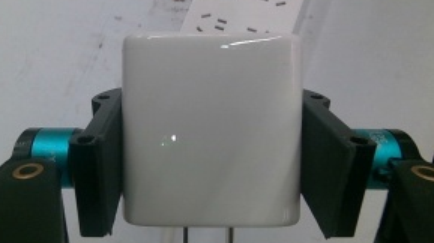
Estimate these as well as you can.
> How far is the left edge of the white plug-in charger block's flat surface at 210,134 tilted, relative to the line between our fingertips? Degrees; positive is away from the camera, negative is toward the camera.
3
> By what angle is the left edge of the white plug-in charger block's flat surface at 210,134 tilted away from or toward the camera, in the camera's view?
3 deg toward the camera
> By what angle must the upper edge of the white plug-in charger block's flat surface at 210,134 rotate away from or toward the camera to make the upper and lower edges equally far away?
Turn it 7 deg away from the camera
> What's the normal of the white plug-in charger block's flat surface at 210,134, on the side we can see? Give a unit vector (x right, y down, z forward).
x=0.07, y=0.08, z=-0.99
